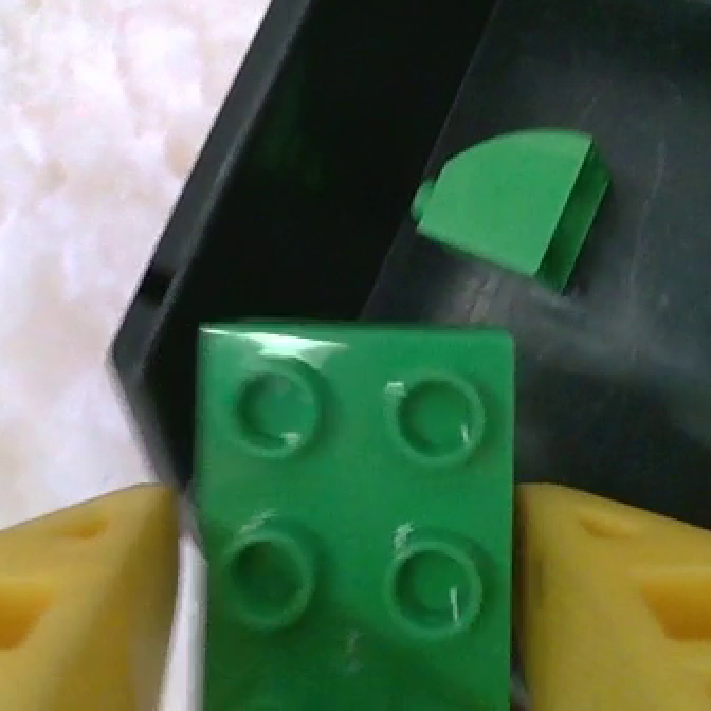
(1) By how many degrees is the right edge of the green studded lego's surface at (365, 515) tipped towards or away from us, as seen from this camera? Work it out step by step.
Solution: Normal (right, down, forward): x=0.01, y=0.08, z=-1.00
Result: 1 degree away
